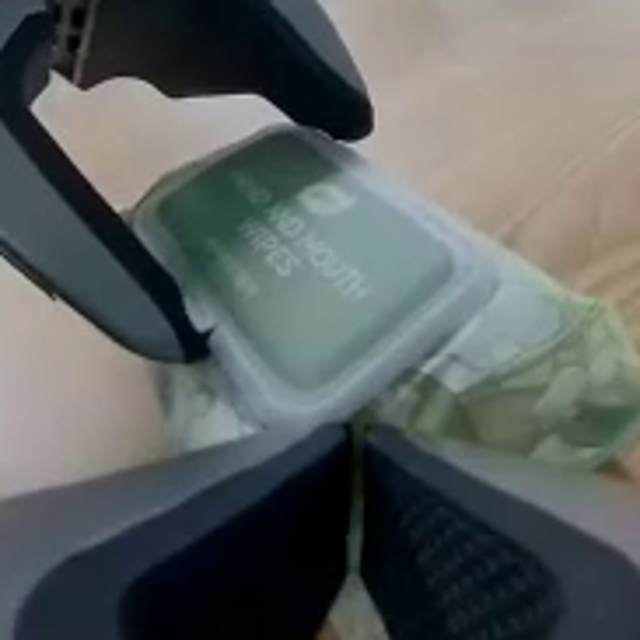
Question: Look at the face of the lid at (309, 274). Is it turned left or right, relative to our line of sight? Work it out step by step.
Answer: Normal (right, down, forward): (-0.22, -0.52, -0.83)
Result: Left

